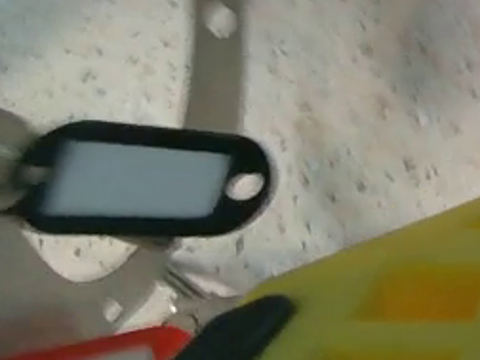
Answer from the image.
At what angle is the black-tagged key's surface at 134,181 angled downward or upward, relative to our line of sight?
11° down
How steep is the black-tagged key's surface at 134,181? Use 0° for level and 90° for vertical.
53°
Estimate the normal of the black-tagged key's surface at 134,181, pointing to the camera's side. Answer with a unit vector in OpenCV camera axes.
[0.08, 0.20, -0.98]
